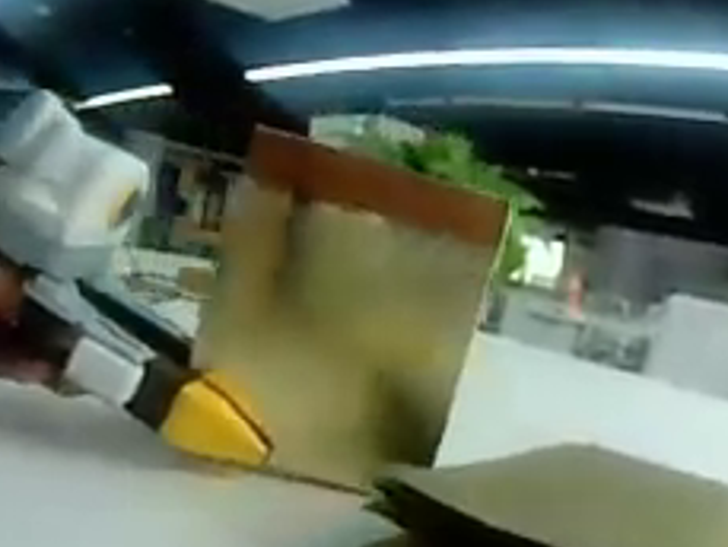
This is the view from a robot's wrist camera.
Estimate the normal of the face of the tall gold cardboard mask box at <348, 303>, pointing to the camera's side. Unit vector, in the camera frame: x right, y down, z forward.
x=0.01, y=0.07, z=-1.00
